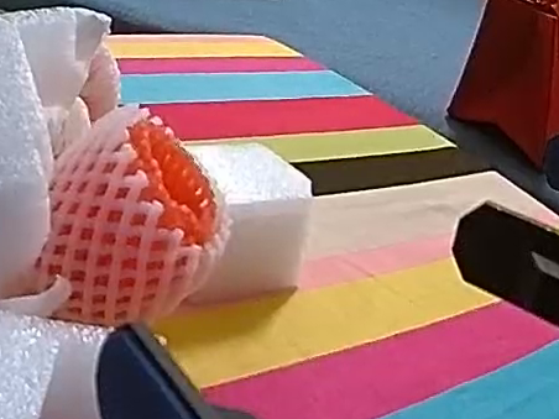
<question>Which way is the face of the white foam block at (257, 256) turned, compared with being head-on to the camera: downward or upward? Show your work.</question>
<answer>Normal (right, down, forward): [0.59, 0.46, -0.67]
Result: Downward</answer>
